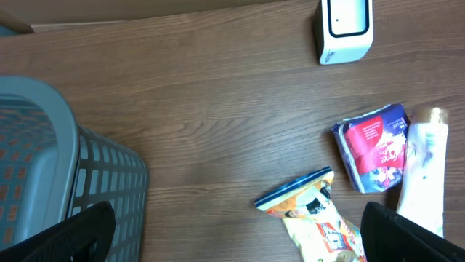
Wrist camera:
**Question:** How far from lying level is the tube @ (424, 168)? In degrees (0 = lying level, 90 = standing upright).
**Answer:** 4 degrees

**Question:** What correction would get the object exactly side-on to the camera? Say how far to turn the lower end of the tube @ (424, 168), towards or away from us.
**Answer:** turn it 4 degrees away from us

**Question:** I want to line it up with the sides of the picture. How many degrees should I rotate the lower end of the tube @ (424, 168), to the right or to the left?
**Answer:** turn it 5 degrees to the right

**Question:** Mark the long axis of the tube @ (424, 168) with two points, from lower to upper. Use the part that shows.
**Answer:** (419, 230) and (430, 108)

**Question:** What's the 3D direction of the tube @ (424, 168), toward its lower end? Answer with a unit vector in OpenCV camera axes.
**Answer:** (-0.17, 0.98, -0.10)

